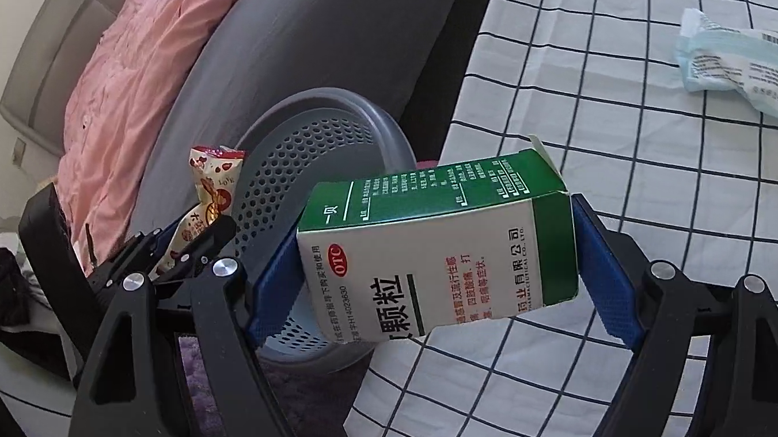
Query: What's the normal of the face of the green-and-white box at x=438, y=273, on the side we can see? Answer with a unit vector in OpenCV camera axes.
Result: (-0.10, 0.20, -0.98)
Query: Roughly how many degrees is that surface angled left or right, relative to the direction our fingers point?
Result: Right by 3°
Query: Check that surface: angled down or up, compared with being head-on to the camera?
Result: Down
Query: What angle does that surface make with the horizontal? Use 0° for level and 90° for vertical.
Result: 32°
